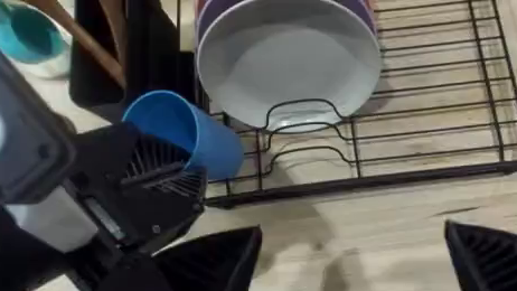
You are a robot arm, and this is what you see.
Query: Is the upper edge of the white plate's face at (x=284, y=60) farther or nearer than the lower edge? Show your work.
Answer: Normal (right, down, forward): (-0.02, 0.77, -0.63)
Result: nearer
